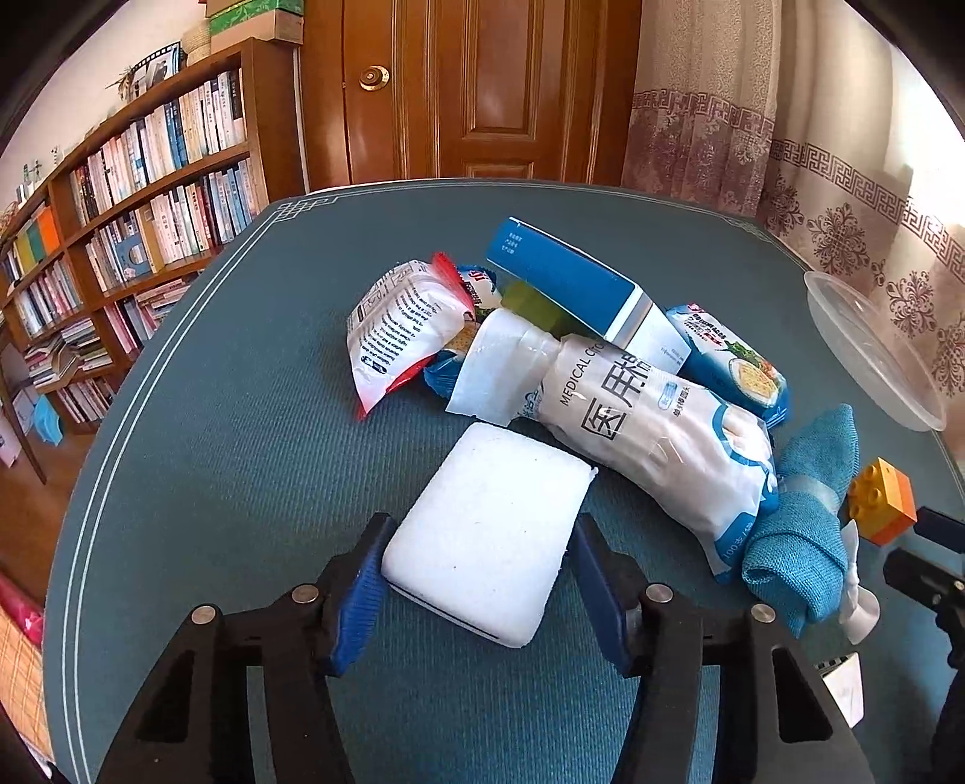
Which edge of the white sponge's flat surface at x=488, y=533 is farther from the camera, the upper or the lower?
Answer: upper
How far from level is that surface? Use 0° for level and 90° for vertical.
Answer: 3°
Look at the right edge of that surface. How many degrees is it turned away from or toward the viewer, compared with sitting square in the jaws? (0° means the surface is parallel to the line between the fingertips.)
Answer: away by 3°
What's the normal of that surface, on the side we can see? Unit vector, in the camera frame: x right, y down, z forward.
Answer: [0.06, -0.66, -0.75]
